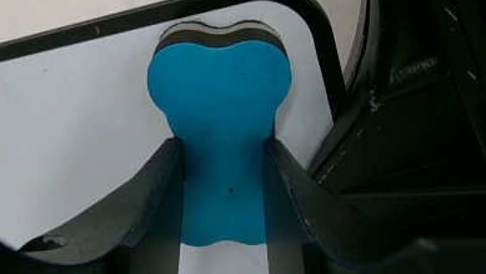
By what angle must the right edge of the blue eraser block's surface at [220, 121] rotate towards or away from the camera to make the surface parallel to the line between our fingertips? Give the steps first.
Normal (right, down, forward): [0.02, 0.47, -0.88]
Line between the fingertips: [1.00, 0.00, 0.02]
Result: 0 degrees

